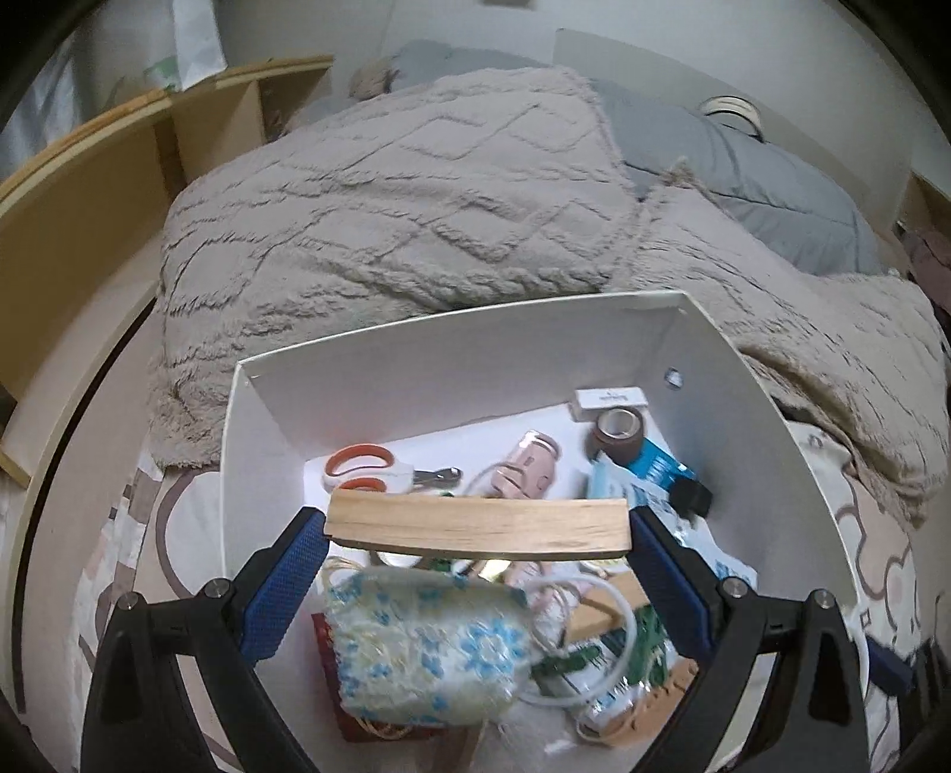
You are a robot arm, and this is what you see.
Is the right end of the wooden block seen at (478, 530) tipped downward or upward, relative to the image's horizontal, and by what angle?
3 degrees downward
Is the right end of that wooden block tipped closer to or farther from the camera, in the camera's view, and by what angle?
3 degrees closer to the camera
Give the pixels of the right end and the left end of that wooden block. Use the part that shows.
(631, 529) and (326, 515)
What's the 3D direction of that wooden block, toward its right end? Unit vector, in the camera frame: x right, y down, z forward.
x=1.00, y=0.02, z=-0.07
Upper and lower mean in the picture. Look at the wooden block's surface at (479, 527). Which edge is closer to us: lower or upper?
The lower edge
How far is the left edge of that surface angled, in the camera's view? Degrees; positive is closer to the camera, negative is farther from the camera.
-2
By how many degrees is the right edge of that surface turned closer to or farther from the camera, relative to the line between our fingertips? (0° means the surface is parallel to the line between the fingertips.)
4 degrees closer to the camera
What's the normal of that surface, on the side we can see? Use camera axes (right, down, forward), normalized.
x=-0.04, y=-0.62, z=-0.79
